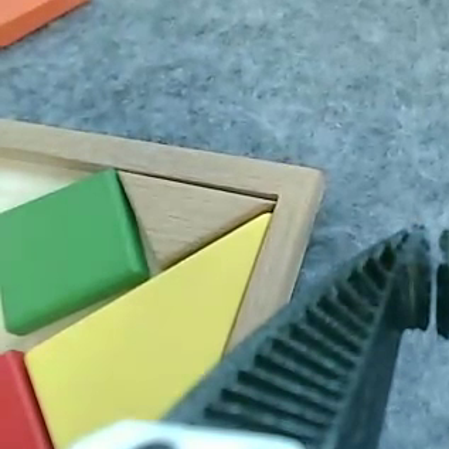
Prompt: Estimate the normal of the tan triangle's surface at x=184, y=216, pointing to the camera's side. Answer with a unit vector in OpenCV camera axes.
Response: [-0.34, -0.37, -0.87]

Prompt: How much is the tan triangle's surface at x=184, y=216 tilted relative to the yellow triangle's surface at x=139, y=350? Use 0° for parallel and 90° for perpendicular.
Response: 2 degrees

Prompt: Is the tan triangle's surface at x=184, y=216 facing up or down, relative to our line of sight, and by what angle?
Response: up by 25 degrees

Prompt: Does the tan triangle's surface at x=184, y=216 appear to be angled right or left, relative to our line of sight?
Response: left

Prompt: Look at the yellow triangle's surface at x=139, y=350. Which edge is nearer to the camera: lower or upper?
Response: lower

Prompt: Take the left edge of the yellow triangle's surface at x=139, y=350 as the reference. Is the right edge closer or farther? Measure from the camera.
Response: closer

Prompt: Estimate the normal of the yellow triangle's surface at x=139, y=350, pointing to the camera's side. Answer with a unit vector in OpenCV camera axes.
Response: [-0.31, -0.35, -0.88]

